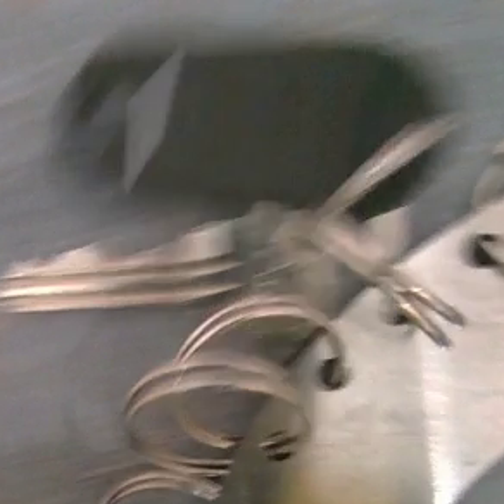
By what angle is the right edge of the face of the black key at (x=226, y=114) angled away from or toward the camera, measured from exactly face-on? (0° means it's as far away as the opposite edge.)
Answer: 2° away from the camera
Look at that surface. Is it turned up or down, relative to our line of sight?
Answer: up
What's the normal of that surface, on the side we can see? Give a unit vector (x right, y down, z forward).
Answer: [0.08, -0.10, -0.99]
